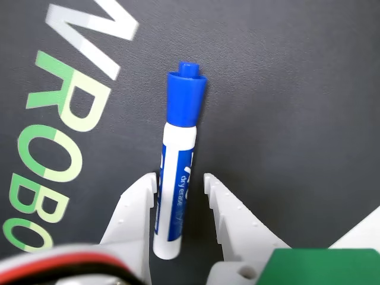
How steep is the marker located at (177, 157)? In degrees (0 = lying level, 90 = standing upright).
1 deg
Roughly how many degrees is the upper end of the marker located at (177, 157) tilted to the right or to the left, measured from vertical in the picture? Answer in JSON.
{"direction": "right", "degrees": 7}
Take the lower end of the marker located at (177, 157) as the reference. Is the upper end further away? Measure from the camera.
no
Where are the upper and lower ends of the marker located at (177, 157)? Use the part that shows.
(189, 62) and (164, 259)
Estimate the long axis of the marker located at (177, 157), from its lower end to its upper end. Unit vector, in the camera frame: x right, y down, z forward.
(0.14, -0.91, -0.39)
